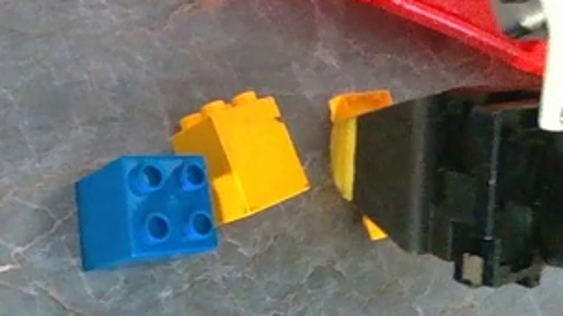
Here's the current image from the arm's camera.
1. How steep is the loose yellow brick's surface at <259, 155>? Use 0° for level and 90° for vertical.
2 deg
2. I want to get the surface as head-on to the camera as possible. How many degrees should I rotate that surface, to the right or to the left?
turn it 35 deg left
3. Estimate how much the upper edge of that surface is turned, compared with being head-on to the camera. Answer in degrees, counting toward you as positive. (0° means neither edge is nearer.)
-18
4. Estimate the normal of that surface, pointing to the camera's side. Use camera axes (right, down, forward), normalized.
(0.57, -0.25, -0.78)
